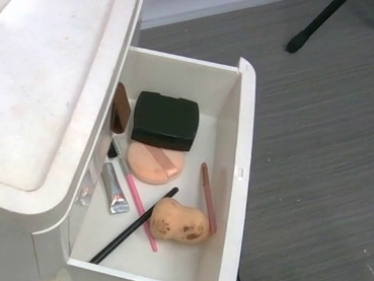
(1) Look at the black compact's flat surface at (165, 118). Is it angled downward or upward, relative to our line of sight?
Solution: upward
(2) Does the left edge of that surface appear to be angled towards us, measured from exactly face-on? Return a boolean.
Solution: true
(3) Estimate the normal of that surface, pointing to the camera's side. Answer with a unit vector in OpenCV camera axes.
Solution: (0.27, -0.66, -0.70)
